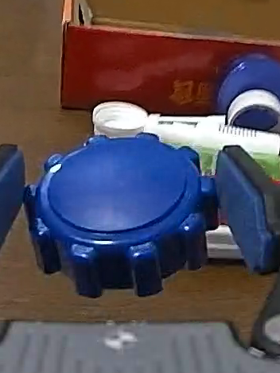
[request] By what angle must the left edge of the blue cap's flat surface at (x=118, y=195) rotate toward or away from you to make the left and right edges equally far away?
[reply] turn it 7° toward me
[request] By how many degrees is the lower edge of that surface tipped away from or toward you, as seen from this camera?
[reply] 38° toward me
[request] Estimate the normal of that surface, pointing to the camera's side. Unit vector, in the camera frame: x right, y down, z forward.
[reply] [-0.07, -0.63, -0.77]
